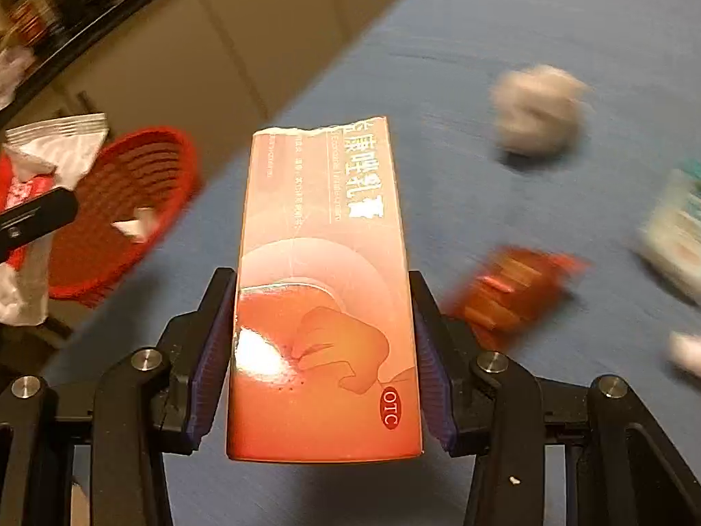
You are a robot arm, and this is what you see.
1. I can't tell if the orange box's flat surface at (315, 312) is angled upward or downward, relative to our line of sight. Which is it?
up
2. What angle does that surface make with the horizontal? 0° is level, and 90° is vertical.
14°
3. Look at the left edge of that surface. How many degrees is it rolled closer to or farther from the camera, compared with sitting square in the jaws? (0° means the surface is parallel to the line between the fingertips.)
7° farther
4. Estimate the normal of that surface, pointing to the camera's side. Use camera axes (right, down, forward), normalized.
[-0.04, -0.39, -0.92]
